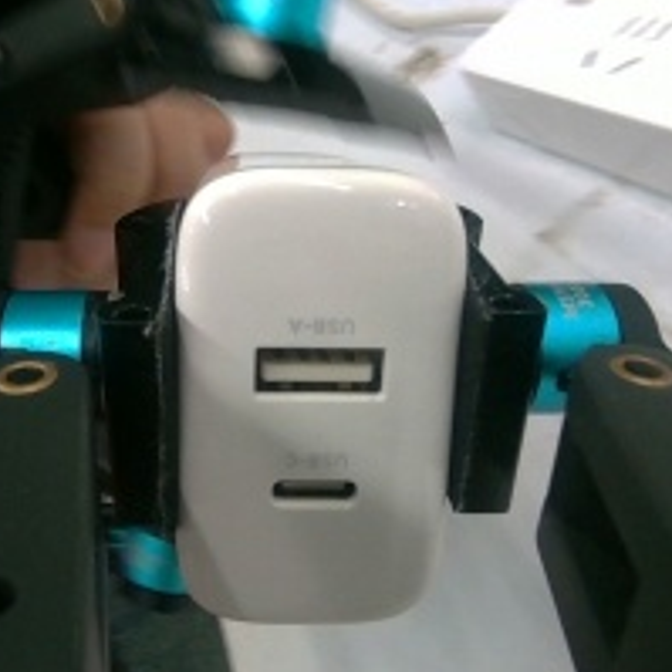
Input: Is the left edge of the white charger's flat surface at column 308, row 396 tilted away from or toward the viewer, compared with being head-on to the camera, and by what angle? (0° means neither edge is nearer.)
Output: toward by 4°
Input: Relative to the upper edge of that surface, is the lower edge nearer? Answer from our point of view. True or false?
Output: false
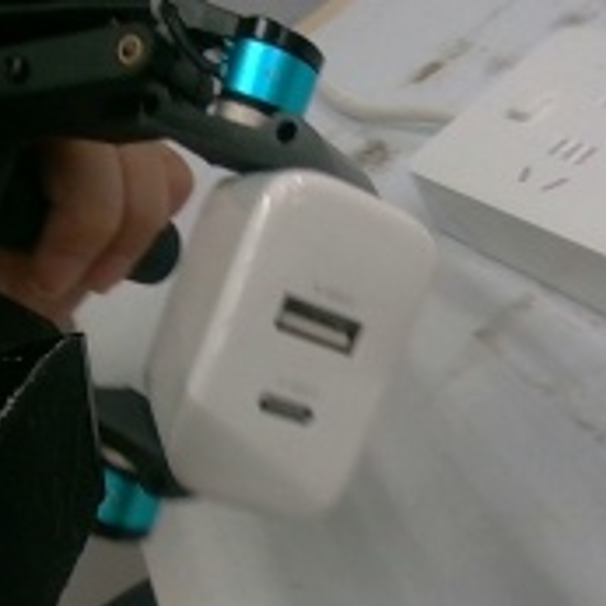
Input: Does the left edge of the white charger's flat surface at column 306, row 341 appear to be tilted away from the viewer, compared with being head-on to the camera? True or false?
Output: false
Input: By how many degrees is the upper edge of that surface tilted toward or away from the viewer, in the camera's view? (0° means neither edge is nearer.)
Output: toward by 6°
